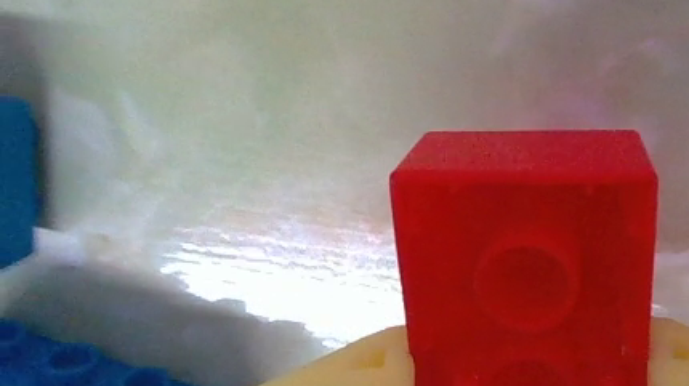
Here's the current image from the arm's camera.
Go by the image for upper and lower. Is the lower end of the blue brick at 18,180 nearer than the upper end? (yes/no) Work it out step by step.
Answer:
Ends: lower 18,266; upper 19,97
Axis, upper to lower (right, down, forward): x=-0.04, y=0.97, z=0.25
Result: no
